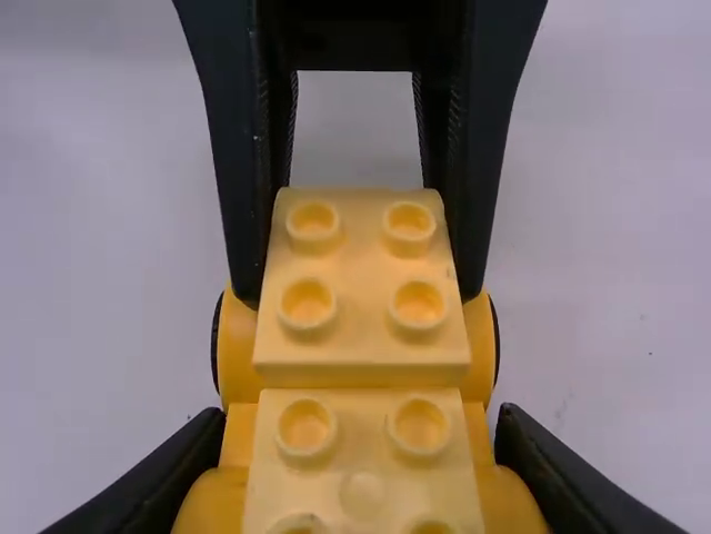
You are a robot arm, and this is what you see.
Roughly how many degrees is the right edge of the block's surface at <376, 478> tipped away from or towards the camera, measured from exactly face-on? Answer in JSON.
{"direction": "away", "degrees": 2}
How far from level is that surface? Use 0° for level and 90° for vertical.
5 degrees
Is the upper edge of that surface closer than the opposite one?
No
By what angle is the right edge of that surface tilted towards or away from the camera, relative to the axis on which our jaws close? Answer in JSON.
{"direction": "away", "degrees": 1}
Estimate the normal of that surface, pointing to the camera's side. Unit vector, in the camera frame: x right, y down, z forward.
[-0.01, -0.58, -0.81]
